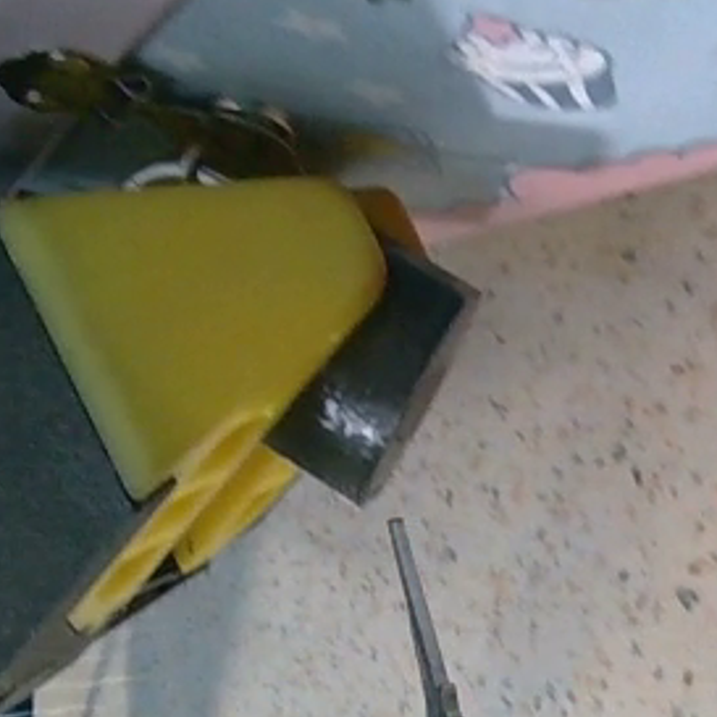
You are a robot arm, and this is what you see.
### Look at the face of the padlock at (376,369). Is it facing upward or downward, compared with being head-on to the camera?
down

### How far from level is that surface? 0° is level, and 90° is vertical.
47°

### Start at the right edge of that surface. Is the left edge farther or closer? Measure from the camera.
farther

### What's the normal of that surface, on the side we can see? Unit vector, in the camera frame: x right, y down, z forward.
(-0.32, 0.15, -0.93)

